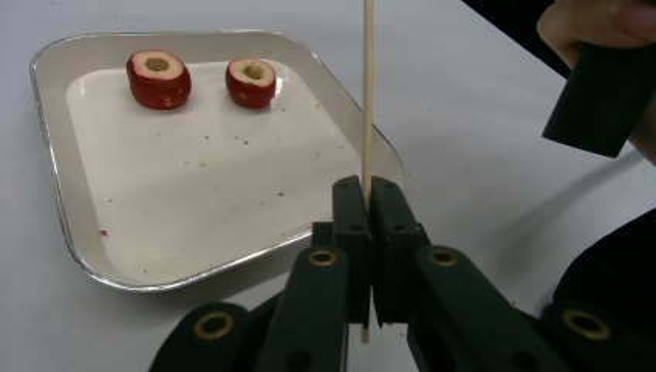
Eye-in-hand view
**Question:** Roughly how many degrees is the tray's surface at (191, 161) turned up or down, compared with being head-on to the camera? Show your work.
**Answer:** Normal (right, down, forward): [0.28, -0.60, -0.75]
Result: 41 degrees up

